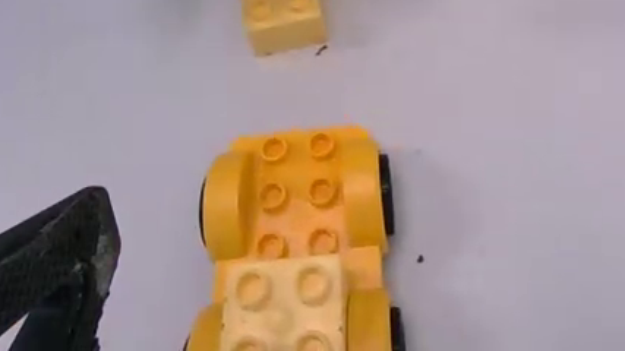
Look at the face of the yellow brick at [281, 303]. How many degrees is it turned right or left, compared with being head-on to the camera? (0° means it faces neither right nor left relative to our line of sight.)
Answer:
14° left
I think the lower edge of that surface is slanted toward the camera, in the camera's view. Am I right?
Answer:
Yes
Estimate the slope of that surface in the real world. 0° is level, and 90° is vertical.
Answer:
2°
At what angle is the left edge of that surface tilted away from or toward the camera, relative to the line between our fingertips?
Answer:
4° away
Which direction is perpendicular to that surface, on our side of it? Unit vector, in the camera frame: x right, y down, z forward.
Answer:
x=-0.20, y=-0.39, z=-0.90
